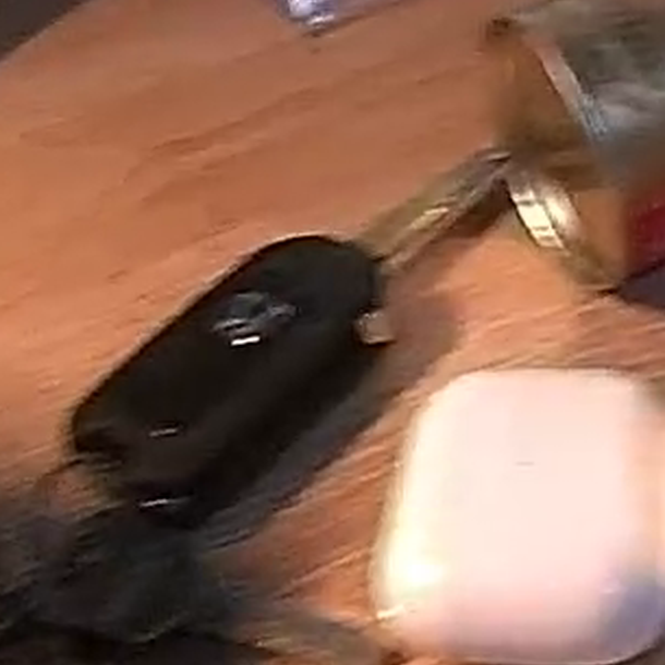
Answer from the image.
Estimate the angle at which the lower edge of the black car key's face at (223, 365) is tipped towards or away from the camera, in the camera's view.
48 degrees towards the camera.
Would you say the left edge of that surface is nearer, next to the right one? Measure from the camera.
Nope.
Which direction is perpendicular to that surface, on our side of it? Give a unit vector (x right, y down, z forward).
[-0.21, -0.73, -0.65]
